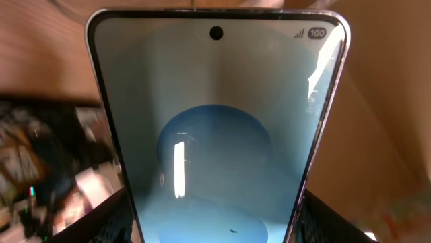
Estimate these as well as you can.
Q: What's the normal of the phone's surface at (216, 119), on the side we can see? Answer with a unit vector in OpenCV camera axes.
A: x=-0.04, y=0.43, z=-0.90
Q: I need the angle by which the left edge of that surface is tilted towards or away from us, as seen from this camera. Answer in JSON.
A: {"direction": "away", "degrees": 2}
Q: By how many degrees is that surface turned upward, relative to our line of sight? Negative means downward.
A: -25
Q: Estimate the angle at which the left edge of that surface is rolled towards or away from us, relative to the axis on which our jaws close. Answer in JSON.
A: {"direction": "away", "degrees": 2}
